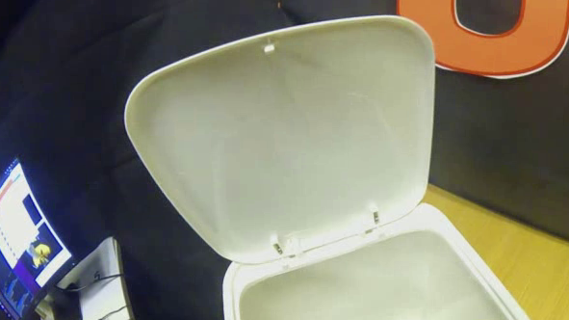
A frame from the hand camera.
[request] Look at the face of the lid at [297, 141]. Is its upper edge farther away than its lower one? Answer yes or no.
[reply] no
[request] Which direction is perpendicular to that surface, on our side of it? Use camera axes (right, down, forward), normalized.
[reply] [0.12, 0.50, -0.86]
